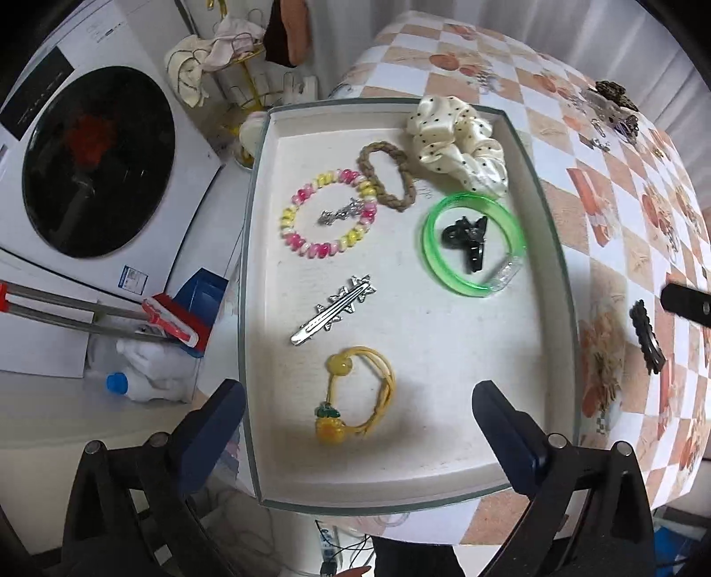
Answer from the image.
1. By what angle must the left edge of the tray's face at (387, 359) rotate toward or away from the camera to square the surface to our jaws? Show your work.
Normal (right, down, forward): [-0.04, -0.25, -0.97]
Line between the fingertips: [1.00, 0.01, 0.00]
Result: turn it toward the camera by 2 degrees
